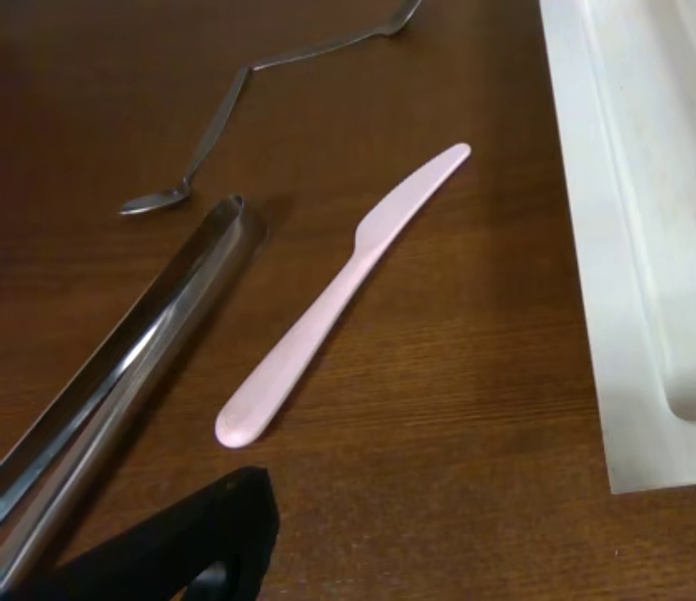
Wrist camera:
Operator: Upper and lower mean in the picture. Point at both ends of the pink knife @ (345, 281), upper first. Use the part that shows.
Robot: (454, 134) and (225, 445)
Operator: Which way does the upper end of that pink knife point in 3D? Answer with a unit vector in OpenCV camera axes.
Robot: x=0.55, y=-0.80, z=0.26
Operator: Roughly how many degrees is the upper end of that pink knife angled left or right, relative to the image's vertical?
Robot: Right by 36°.
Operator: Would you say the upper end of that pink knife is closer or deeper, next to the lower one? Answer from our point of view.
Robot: Deeper.
